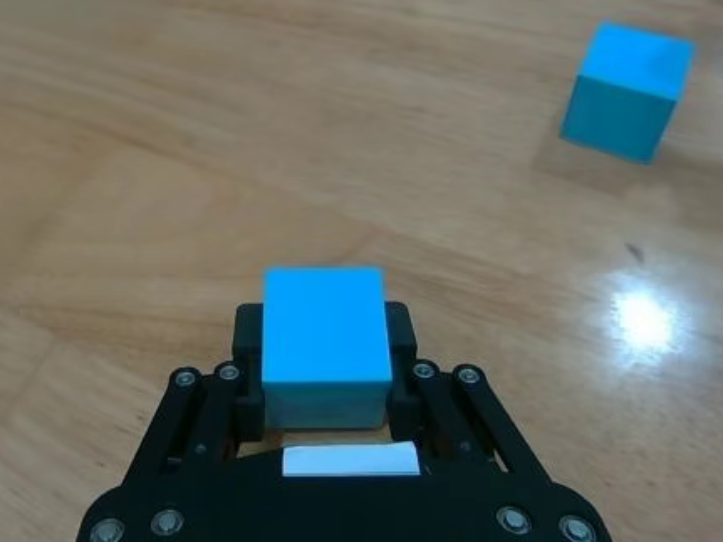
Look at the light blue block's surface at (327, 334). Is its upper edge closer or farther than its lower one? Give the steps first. Normal (right, down, forward): [0.02, -0.63, -0.78]
Result: farther
